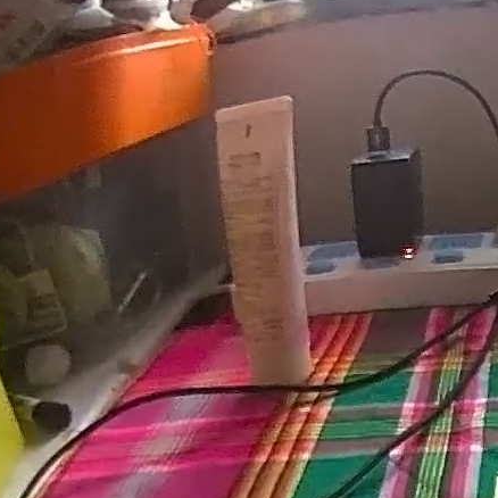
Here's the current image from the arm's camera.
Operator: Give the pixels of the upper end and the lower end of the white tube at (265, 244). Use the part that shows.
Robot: (258, 100) and (283, 389)
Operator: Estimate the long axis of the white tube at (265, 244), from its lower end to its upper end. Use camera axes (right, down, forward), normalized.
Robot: x=-0.15, y=-0.97, z=-0.17
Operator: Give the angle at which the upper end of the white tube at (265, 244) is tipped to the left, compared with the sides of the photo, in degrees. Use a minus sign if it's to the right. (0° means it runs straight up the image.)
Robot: 5
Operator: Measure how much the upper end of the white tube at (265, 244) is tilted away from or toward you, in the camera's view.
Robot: Toward me by 10 degrees.
